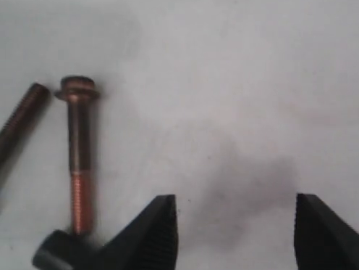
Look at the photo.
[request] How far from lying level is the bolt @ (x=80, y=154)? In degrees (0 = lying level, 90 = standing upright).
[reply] 4 degrees
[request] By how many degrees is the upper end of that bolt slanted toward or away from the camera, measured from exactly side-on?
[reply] 5 degrees away
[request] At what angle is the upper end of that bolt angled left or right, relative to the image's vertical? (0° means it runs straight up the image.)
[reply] 2 degrees left
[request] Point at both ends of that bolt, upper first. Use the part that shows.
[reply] (x=78, y=76) and (x=82, y=234)
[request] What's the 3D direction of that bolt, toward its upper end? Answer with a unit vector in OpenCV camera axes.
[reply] (-0.07, -0.99, 0.12)
